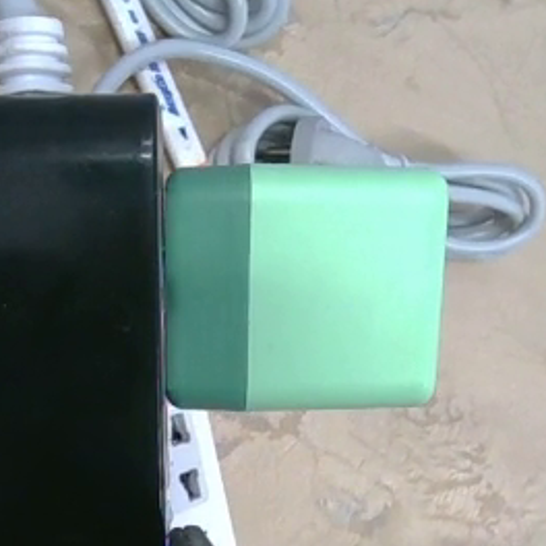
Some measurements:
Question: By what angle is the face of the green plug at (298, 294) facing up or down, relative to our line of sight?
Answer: Down by 4°

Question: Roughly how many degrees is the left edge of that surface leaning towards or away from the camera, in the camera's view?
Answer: Towards by 21°

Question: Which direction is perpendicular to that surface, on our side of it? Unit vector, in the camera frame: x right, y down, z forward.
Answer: (0.32, 0.04, -0.95)

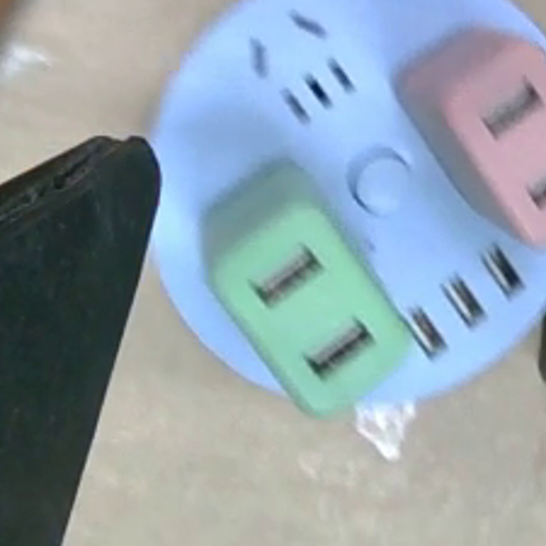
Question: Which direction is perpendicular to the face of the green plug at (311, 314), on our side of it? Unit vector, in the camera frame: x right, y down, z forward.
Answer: (0.12, 0.26, -0.96)

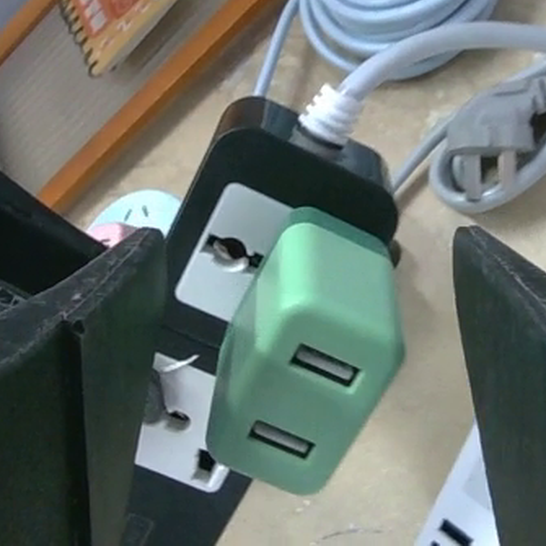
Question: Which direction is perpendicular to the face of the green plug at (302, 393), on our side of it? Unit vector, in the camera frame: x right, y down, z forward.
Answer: (-0.07, 0.44, -0.90)

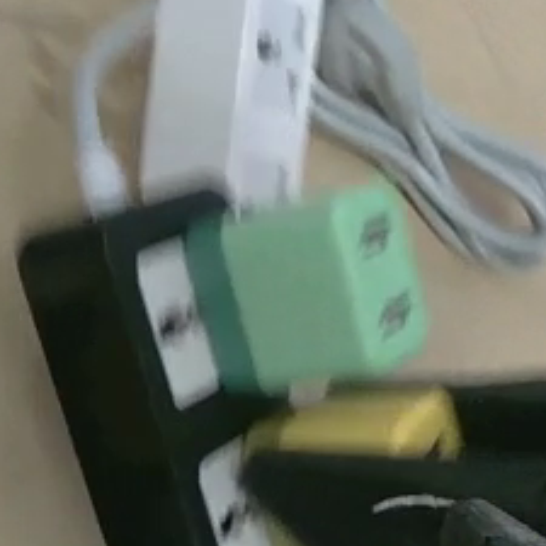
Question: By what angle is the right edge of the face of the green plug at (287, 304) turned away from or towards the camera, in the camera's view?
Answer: Towards by 31°

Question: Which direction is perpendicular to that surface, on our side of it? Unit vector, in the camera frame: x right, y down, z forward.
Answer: (-0.51, 0.21, -0.83)

